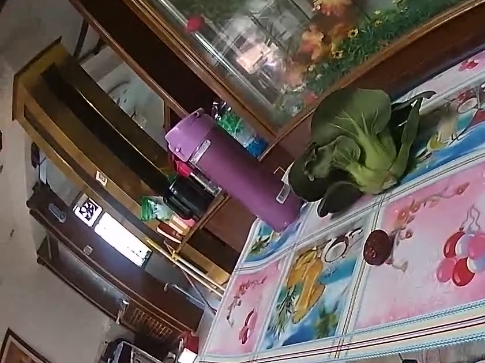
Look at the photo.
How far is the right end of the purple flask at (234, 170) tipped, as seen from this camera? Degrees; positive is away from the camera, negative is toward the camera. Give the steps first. Ends: right (295, 221); left (177, 119)
Axis, left to right (right, down, forward): x=0.77, y=0.63, z=0.11
Result: 4
